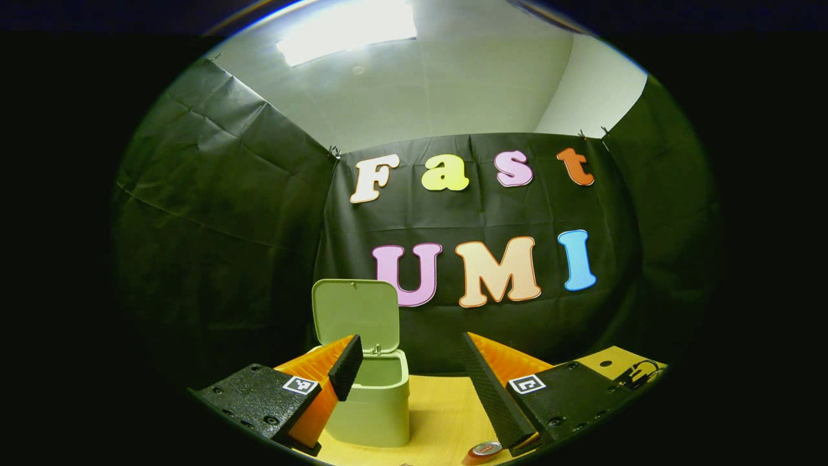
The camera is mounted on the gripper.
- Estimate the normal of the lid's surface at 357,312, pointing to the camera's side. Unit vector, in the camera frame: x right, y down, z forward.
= [0.10, -0.11, -0.99]
